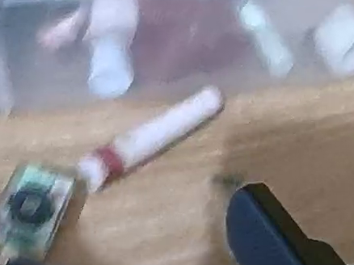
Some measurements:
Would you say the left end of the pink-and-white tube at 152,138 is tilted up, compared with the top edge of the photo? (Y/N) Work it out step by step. Ends: left 81,180; right 222,94
Result: N
